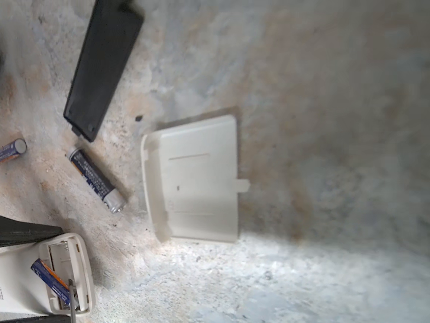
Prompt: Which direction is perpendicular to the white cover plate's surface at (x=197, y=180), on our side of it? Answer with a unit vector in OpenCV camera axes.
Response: x=-0.27, y=0.25, z=-0.93

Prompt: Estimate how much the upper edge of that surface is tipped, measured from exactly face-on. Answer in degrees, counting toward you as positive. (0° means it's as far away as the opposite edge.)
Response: 18

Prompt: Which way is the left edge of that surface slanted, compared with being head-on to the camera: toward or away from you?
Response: away

